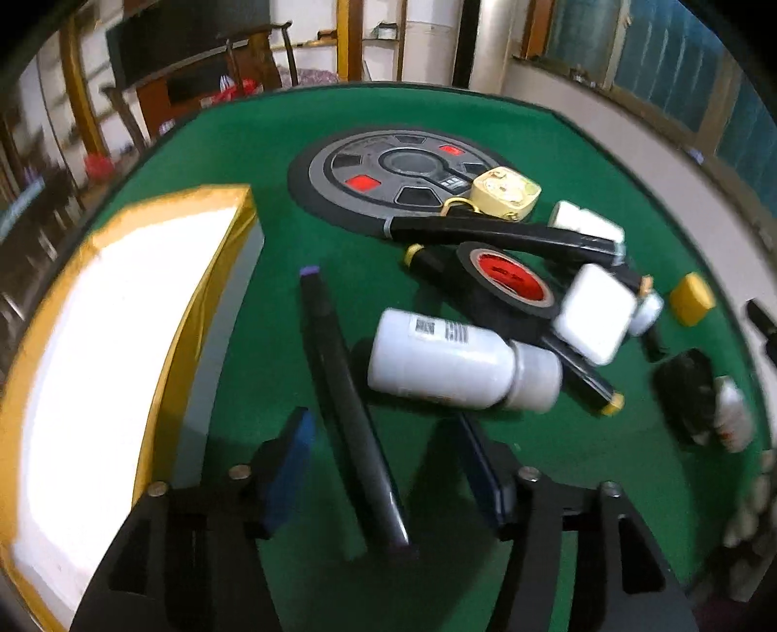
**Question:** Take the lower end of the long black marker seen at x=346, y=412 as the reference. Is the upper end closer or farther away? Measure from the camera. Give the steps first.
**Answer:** Ends: upper x=308, y=267; lower x=394, y=553
Axis, lower to upper (right, down, forward): x=-0.32, y=-0.80, z=0.51
Result: farther away

